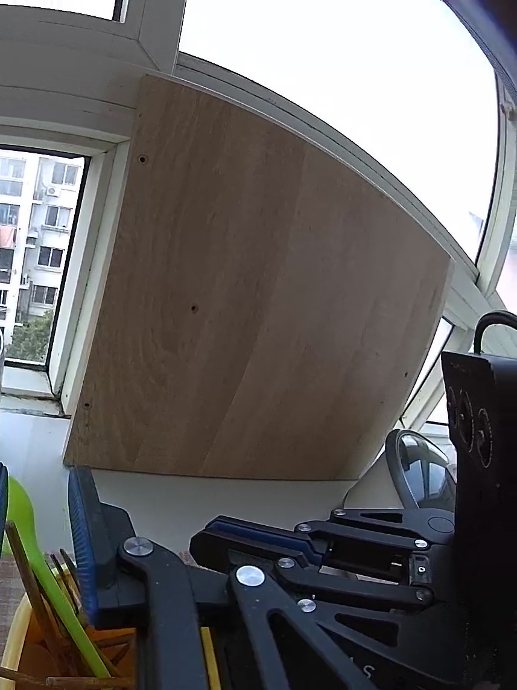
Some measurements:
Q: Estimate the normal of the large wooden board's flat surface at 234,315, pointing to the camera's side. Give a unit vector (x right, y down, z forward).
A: [0.49, 0.40, -0.78]
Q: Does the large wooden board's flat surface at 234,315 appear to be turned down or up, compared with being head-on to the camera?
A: down
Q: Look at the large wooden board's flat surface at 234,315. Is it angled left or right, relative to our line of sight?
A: right
